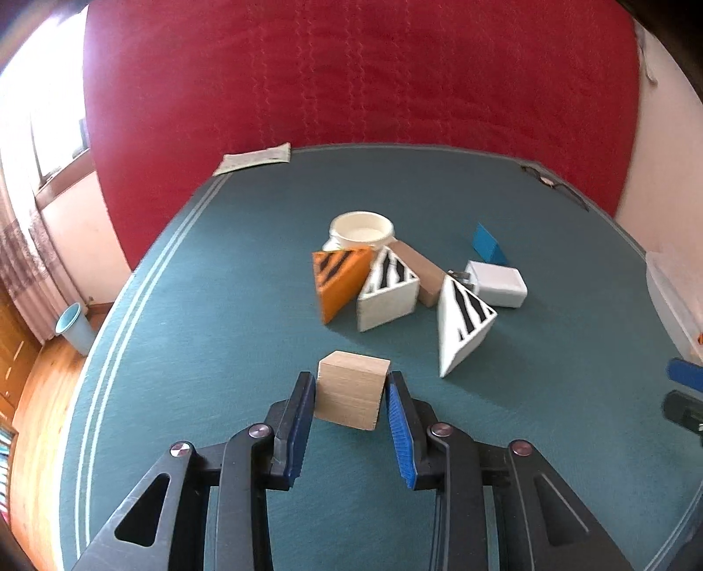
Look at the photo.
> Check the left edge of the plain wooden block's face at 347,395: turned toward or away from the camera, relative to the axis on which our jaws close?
Away.
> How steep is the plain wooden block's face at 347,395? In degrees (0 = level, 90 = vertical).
47°.
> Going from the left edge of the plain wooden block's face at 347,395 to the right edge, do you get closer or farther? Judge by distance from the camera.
Closer.
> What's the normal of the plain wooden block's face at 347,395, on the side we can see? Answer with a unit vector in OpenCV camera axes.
[-0.22, -0.02, -0.98]
